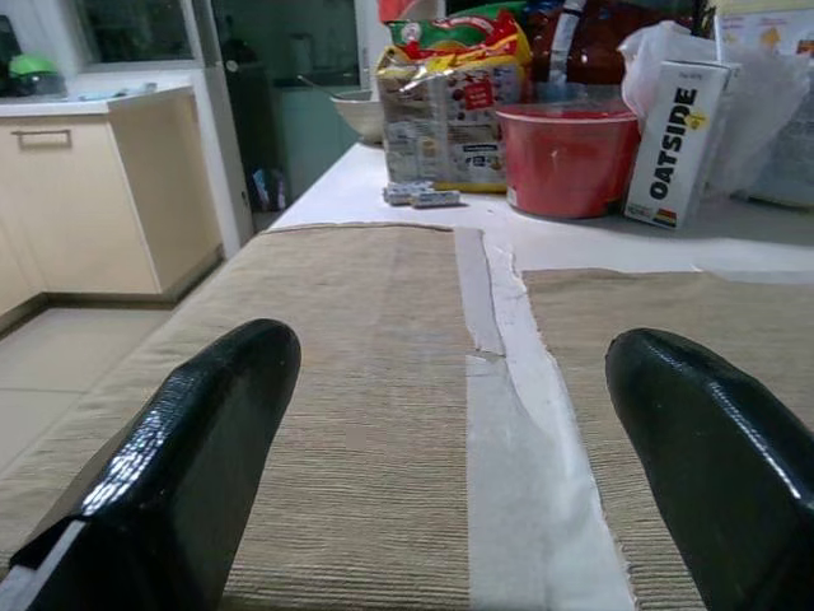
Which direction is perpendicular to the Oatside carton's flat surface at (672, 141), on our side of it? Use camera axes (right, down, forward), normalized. [-0.68, 0.40, -0.61]
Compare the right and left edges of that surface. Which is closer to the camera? Right.
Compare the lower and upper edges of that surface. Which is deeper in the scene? Lower.
